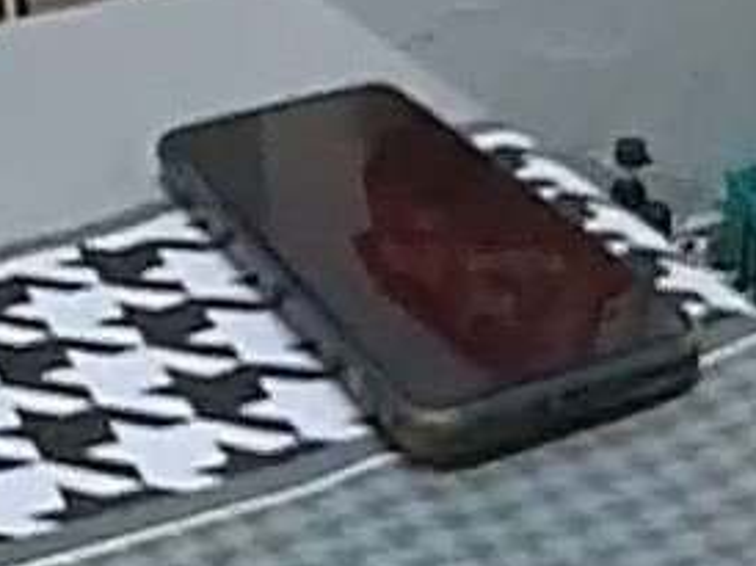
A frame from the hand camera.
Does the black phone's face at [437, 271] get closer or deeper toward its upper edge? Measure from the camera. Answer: Deeper.
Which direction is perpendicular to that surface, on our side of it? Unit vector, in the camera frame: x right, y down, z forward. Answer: [-0.04, -0.86, -0.51]
